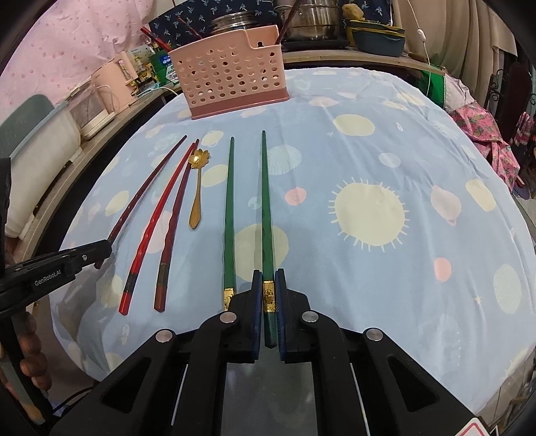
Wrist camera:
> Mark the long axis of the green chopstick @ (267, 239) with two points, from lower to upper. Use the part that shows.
(271, 347) and (263, 130)
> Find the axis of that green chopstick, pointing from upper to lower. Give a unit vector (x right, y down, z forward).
x=0.03, y=0.75, z=-0.66
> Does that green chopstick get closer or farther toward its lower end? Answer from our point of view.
closer
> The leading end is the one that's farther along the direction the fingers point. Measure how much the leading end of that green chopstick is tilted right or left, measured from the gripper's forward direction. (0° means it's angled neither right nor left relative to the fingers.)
left by 3 degrees
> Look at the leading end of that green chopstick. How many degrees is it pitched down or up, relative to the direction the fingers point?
up by 36 degrees
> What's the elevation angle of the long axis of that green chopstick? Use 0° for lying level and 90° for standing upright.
3 degrees
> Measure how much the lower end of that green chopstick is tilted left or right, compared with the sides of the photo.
right by 2 degrees
